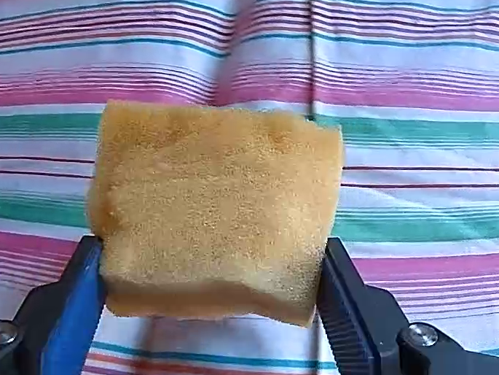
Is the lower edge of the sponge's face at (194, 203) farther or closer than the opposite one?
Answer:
Closer.
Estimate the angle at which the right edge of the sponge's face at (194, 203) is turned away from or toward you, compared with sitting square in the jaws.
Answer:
Toward by 8°.
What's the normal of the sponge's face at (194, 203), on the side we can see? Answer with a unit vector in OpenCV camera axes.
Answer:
[-0.05, -0.46, -0.89]
